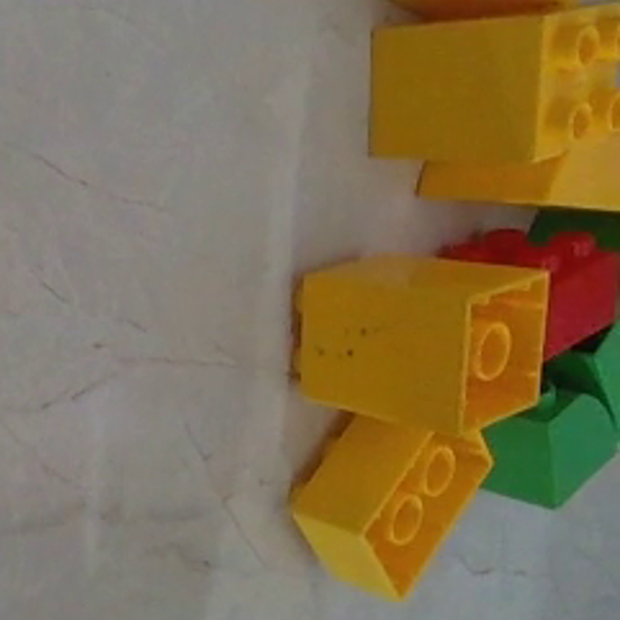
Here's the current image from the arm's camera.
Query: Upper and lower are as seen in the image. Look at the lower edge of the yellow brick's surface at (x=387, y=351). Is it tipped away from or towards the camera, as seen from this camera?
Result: Away.
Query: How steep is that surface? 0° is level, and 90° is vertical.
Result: 89 degrees.
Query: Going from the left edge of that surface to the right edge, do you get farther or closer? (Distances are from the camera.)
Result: Closer.
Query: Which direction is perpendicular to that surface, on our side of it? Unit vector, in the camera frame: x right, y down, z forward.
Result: (-0.58, 0.15, -0.80)
